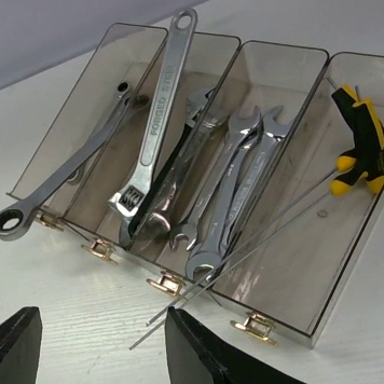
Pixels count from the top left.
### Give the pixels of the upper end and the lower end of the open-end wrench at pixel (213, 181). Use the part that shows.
(252, 104) and (177, 250)

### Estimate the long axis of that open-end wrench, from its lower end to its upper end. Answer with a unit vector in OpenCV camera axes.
[0.43, -0.85, 0.30]

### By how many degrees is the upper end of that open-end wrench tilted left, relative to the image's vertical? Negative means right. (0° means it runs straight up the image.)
-27

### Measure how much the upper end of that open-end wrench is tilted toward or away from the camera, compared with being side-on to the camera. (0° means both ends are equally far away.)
away from the camera by 21 degrees

